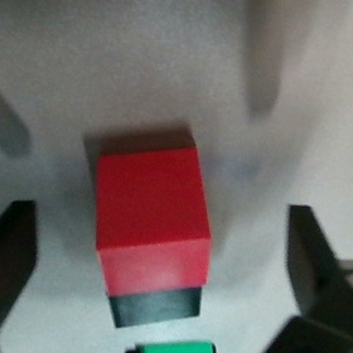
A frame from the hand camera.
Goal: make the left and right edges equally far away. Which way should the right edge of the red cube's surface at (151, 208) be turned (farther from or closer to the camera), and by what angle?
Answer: 0°.
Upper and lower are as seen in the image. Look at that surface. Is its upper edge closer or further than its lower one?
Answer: Further.
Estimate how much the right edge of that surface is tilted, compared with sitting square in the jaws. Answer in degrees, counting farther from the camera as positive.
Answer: 5
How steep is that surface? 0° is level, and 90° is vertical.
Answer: 86°.
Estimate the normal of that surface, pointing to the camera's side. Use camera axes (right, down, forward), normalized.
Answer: x=0.05, y=-0.47, z=-0.88
